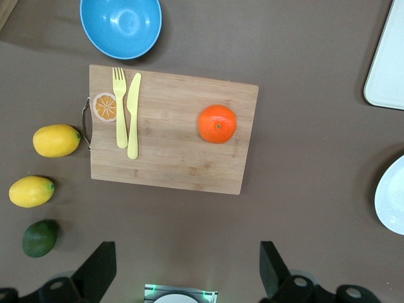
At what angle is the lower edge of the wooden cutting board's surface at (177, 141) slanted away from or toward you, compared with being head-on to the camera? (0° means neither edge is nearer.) Away from me by 14°.
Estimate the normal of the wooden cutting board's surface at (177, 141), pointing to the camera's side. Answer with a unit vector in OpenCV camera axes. x=0.01, y=0.28, z=-0.96
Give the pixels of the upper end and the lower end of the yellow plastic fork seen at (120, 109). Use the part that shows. (118, 67) and (122, 148)
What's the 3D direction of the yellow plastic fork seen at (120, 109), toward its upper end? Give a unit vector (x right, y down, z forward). x=0.04, y=-0.96, z=-0.27
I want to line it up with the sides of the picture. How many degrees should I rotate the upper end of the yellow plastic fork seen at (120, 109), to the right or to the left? Turn it to the right by 3°.
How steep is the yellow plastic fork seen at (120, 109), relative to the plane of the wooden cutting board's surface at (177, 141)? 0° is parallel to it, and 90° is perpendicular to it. 1°.
